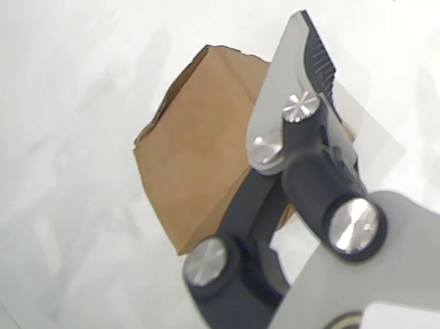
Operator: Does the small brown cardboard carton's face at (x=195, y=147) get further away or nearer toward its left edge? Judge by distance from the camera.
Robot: Further away.
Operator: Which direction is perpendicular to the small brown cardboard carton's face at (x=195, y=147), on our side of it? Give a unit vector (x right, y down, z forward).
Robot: x=-0.71, y=-0.05, z=-0.70
